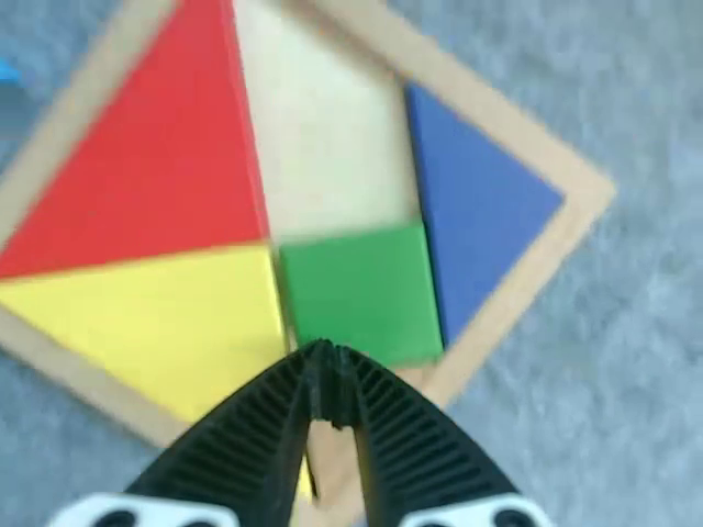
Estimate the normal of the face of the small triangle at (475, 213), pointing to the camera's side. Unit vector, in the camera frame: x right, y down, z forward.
[0.03, 0.11, -0.99]

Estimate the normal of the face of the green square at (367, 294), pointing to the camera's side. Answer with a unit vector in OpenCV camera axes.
[0.02, 0.15, -0.99]

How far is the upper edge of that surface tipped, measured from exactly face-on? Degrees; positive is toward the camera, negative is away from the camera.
12

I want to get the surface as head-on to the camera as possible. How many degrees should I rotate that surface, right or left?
turn it left by 3°

